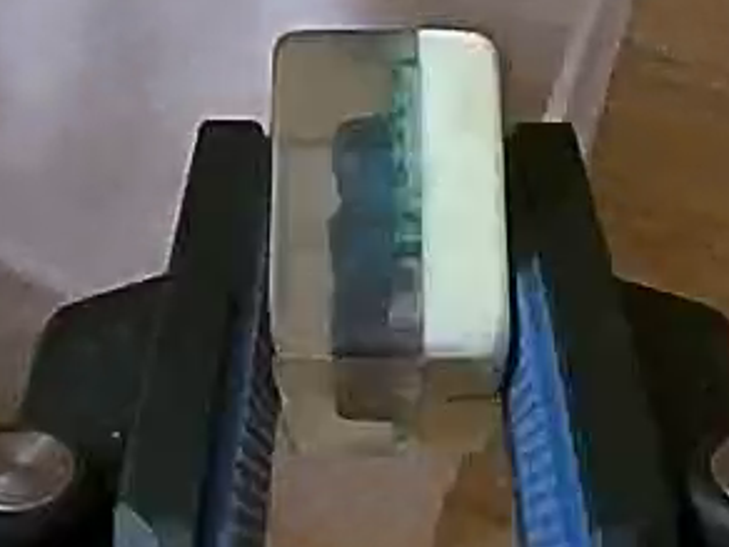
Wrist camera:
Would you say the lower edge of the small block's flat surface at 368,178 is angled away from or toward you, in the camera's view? toward
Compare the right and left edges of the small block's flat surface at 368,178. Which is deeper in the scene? the left edge
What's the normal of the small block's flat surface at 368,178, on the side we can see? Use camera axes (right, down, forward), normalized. x=-0.13, y=-0.32, z=-0.94
